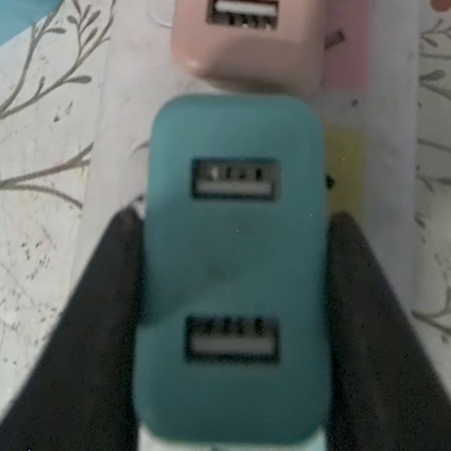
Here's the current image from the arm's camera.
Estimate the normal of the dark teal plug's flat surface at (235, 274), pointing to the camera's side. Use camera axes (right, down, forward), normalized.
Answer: [-0.06, 0.14, -0.99]
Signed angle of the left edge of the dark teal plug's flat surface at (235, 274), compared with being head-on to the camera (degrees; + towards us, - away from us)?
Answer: -3
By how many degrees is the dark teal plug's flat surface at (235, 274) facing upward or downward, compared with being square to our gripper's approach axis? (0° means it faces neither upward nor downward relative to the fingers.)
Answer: upward by 45 degrees
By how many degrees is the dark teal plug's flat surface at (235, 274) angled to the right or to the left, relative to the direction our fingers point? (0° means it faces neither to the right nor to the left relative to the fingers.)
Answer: to the left by 4 degrees
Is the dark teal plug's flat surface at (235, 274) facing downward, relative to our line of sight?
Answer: yes
